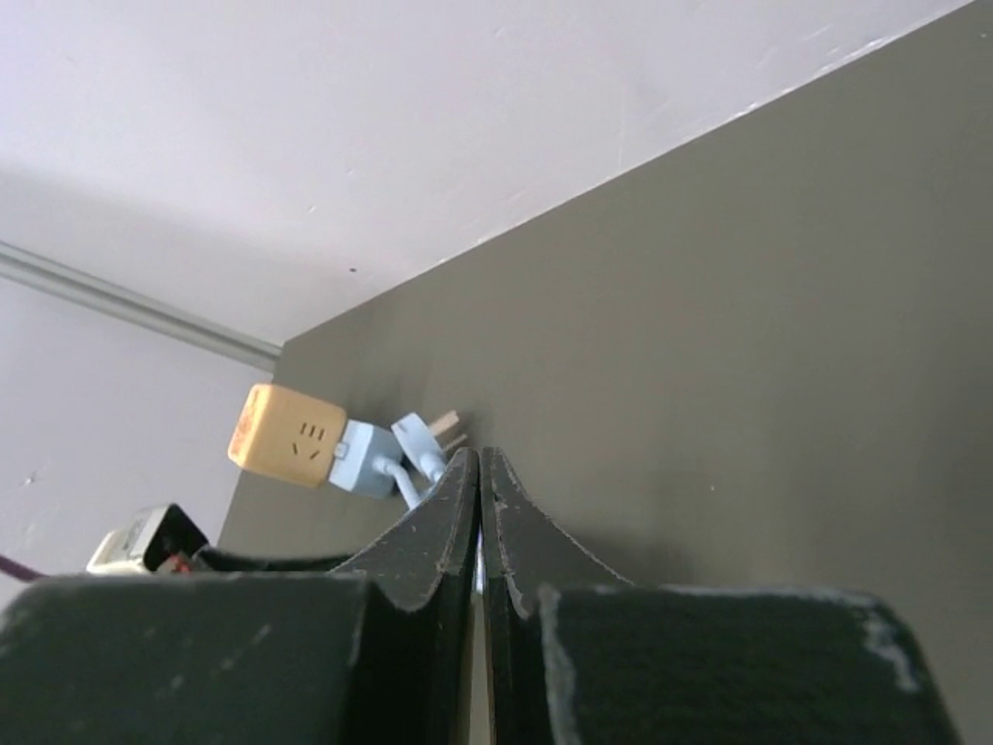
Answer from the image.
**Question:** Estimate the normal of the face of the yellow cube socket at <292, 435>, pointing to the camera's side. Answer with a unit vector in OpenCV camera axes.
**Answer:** (0.56, -0.17, -0.81)

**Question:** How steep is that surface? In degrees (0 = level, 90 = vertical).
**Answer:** 87°

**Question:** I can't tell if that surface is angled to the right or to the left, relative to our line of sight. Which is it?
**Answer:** right

